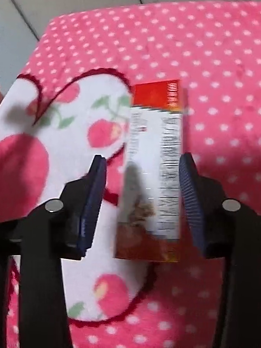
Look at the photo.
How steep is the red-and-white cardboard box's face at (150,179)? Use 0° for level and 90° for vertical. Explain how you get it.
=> Normal (right, down, forward): (-0.24, -0.29, -0.93)
Up: (-0.30, -0.32, -0.90)
Result: 5 deg
